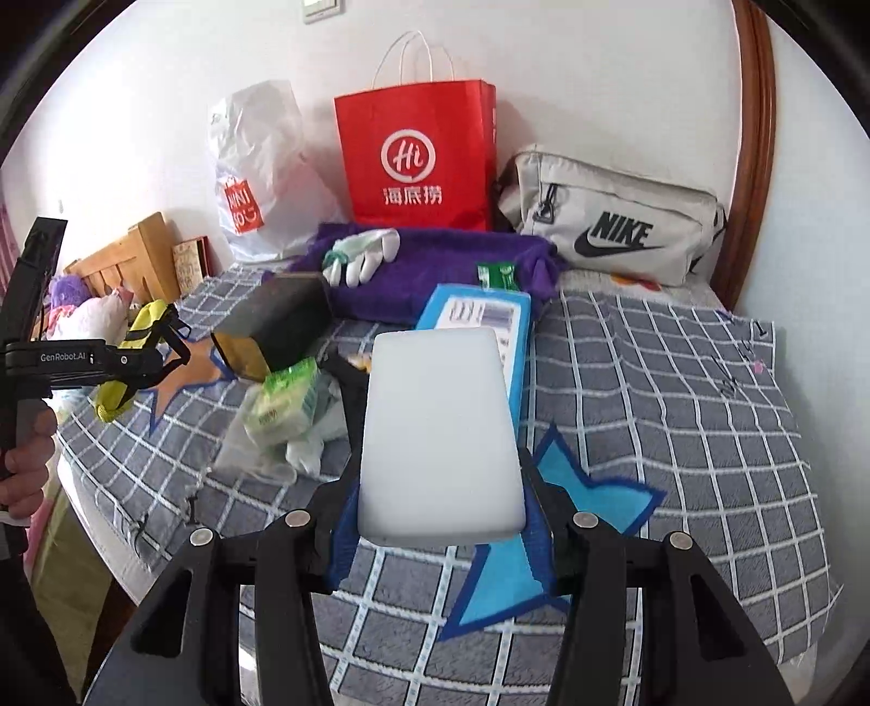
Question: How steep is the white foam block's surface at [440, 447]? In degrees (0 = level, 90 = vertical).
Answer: 9°

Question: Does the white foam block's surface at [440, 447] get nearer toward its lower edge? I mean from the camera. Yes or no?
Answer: yes

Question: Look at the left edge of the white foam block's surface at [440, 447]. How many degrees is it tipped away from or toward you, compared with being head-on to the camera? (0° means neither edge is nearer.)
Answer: away from me by 6°

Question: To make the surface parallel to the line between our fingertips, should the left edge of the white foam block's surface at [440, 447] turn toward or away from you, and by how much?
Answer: turn it toward me by 6°

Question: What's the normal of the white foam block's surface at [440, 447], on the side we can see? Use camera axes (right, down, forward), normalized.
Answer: x=-0.11, y=-0.65, z=-0.75

